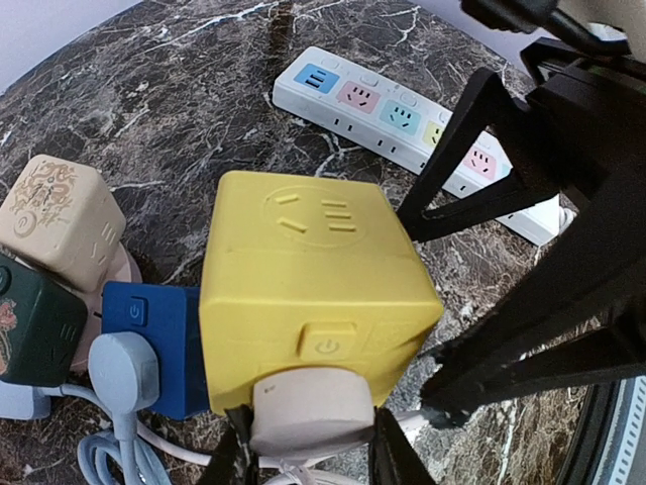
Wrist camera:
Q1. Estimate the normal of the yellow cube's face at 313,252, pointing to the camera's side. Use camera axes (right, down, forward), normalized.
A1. [0.19, -0.77, -0.61]

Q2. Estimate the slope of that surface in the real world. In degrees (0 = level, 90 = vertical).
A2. 26 degrees

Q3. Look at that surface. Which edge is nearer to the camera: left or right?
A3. Left

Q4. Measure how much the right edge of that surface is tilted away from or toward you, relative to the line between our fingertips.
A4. 11 degrees away

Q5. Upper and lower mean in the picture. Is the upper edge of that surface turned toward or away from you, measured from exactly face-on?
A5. Away

